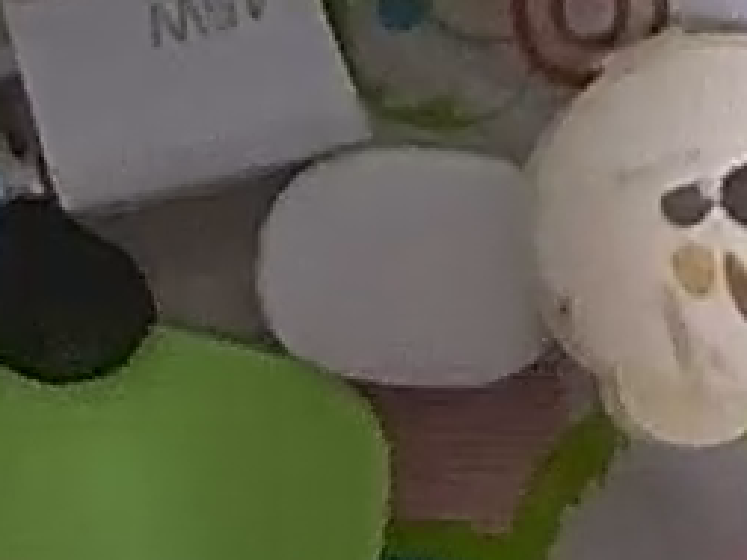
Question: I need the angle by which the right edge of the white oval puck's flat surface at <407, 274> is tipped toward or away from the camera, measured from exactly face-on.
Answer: toward the camera by 2 deg

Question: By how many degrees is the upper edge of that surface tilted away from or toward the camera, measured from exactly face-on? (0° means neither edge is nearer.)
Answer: away from the camera by 5 deg

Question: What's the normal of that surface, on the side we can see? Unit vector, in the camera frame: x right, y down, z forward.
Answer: x=-0.05, y=-0.08, z=-1.00

